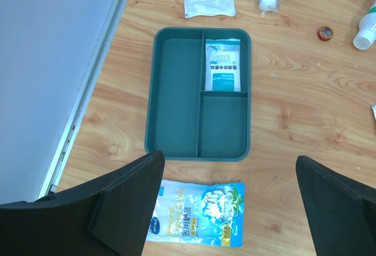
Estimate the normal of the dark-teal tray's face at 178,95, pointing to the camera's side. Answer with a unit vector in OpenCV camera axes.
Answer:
[-0.18, -0.17, -0.97]
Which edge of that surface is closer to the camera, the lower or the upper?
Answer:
Lower
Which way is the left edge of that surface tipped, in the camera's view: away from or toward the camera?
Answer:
Away
